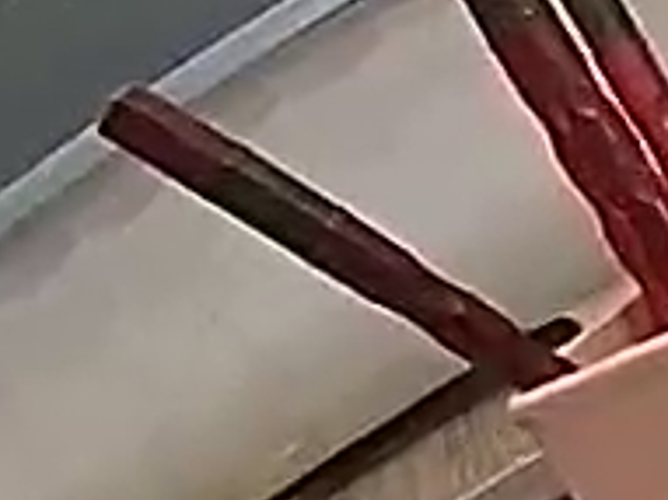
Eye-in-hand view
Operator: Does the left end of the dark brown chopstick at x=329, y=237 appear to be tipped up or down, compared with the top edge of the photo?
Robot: up
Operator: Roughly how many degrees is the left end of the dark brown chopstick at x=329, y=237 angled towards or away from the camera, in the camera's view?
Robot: towards the camera by 6°
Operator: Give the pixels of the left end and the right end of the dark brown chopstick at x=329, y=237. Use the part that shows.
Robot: x=111, y=103 and x=548, y=378
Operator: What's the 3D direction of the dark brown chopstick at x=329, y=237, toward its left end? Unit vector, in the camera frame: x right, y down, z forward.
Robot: x=-0.82, y=-0.56, z=-0.11
